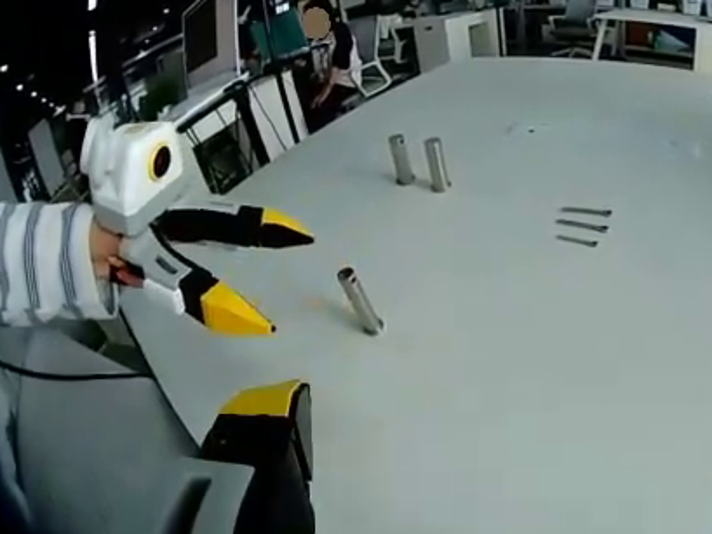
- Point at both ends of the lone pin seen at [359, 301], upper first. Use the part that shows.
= [342, 267] and [377, 334]
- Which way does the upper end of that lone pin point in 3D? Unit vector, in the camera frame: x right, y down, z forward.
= [-0.34, -0.73, -0.59]
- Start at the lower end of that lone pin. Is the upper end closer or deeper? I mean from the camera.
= Closer.
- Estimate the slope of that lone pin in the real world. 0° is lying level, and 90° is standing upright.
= 90°.
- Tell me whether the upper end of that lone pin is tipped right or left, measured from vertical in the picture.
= Left.
